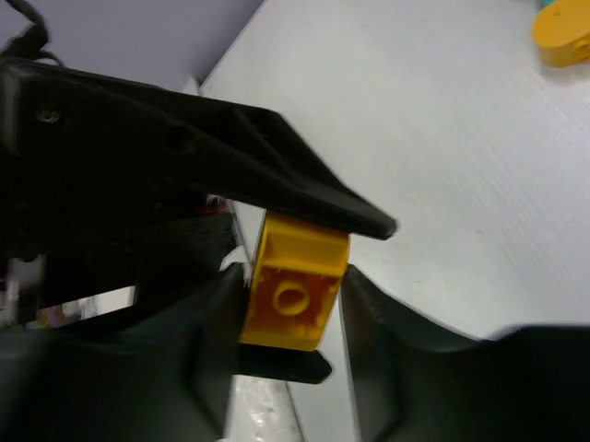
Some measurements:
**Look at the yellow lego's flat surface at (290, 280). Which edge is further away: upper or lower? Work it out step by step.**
Normal (right, down, forward): x=0.04, y=0.40, z=-0.92
Result: lower

